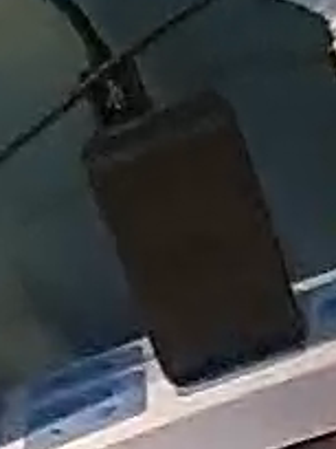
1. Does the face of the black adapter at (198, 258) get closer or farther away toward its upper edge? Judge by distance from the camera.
closer
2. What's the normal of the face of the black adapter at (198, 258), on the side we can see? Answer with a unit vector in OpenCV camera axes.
(-0.05, 0.21, -0.98)
